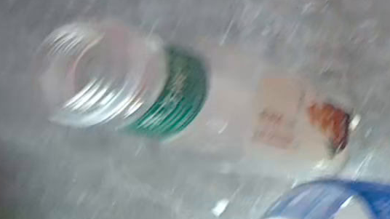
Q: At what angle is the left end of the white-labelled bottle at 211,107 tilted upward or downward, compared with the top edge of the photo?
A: upward by 17 degrees
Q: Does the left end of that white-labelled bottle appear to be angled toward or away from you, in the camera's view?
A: toward me
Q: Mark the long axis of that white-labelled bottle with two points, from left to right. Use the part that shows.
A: 36,53 and 348,150
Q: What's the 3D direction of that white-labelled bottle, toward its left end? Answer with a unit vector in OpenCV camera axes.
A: (-0.72, -0.27, -0.64)
